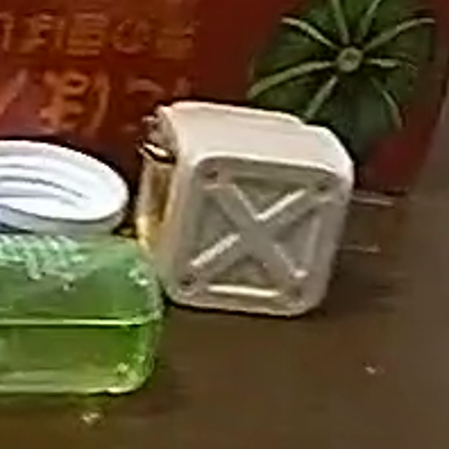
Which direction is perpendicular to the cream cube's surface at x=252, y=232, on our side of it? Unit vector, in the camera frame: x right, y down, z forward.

[0.22, 0.42, -0.88]

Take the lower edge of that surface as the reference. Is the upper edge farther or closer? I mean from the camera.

closer

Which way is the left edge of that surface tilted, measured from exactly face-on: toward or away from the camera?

toward

